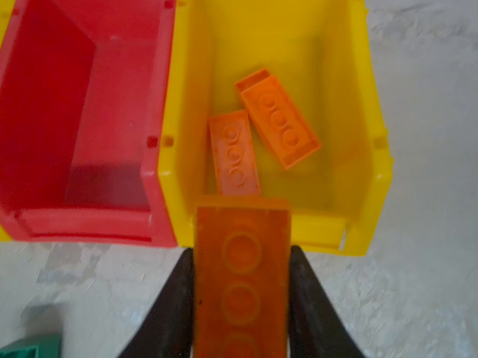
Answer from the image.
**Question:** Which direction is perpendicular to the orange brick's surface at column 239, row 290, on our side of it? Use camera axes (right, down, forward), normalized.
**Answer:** x=-0.01, y=0.13, z=-0.99

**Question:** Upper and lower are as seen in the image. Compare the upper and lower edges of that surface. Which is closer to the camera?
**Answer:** upper

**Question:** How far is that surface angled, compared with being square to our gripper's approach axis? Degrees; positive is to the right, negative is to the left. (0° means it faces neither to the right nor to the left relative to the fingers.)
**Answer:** -1

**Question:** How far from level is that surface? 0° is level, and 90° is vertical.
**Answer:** 15°

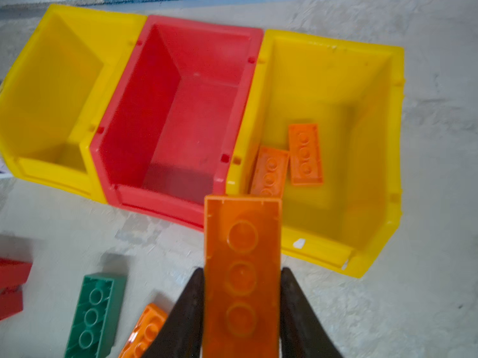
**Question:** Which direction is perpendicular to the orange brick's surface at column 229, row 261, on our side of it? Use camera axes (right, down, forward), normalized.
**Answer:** x=-0.12, y=-0.04, z=-0.99

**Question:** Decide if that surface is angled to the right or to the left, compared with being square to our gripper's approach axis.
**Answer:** left

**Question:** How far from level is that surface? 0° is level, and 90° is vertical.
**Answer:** 11°

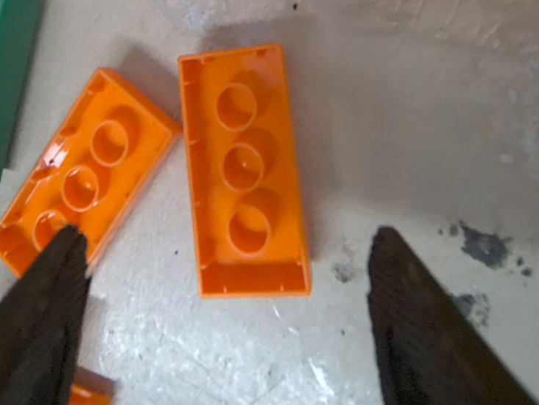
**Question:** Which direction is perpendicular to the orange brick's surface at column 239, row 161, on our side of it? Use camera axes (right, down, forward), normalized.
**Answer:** x=-0.17, y=0.27, z=-0.95

